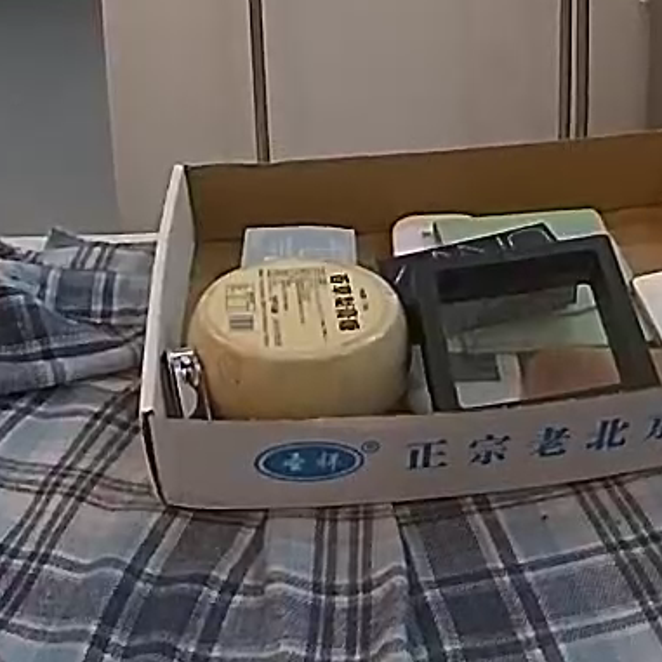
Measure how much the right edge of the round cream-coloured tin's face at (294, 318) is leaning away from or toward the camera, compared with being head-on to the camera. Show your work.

Normal (right, down, forward): (-0.02, -0.82, -0.57)
Result: Toward by 3°.

